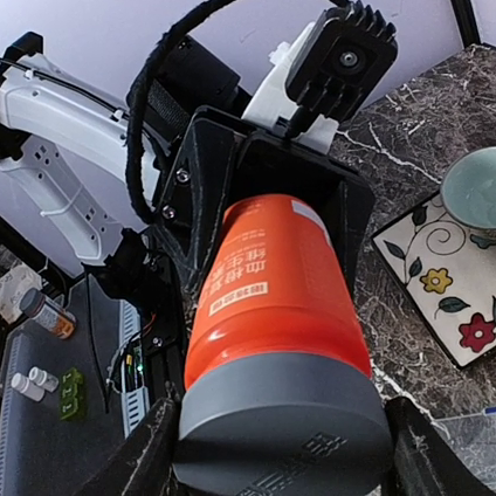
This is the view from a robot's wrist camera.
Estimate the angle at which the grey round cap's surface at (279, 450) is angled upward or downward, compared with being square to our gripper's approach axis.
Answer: 9° upward.
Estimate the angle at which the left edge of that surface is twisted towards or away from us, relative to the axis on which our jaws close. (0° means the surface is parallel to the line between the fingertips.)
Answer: 3° towards us.
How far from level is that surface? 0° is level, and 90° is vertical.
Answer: 66°.
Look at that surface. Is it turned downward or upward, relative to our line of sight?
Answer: Downward.
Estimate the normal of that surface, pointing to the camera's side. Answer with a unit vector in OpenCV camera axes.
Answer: x=-0.04, y=0.36, z=-0.93
